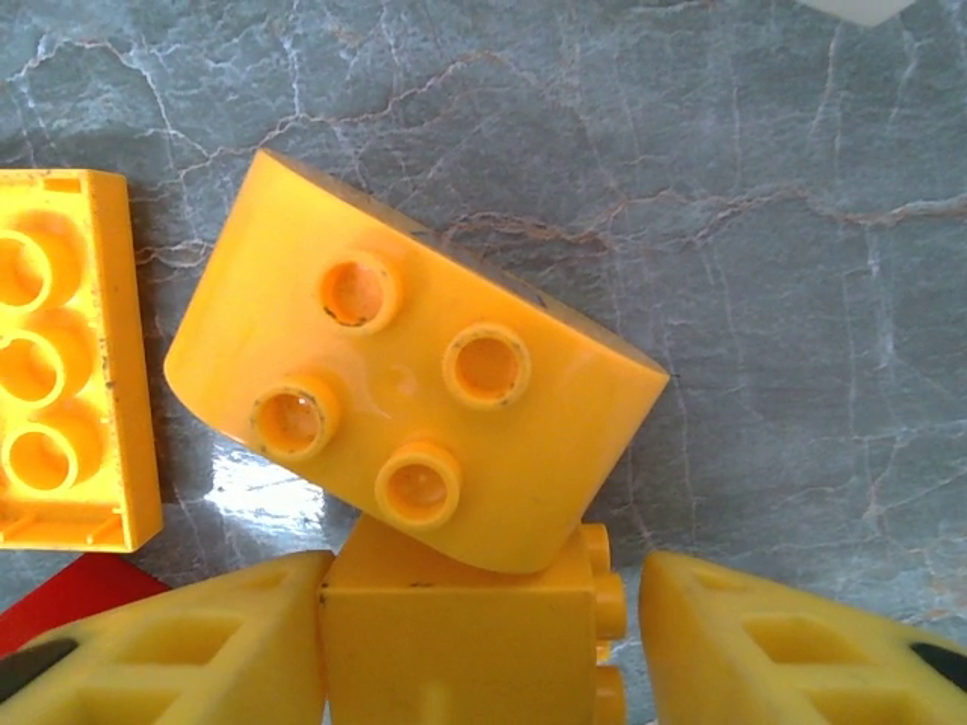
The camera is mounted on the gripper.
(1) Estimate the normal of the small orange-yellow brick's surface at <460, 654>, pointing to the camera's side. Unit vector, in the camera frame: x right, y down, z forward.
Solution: (-0.05, 0.17, -0.98)
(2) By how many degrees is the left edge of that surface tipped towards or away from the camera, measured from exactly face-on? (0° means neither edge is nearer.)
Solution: away by 6 degrees
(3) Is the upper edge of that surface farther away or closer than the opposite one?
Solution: closer
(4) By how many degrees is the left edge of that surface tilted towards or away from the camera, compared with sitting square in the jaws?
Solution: away by 2 degrees
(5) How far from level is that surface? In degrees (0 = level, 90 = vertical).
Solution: 2 degrees
